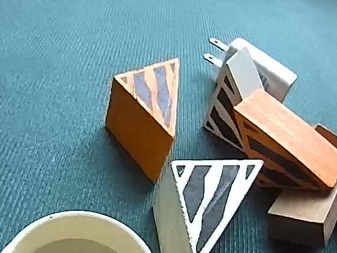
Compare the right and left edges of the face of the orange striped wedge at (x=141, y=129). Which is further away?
the left edge
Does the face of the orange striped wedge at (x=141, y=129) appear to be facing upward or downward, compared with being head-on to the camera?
downward
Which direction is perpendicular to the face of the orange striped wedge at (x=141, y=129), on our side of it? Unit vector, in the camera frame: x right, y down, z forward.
[-0.71, 0.29, -0.64]
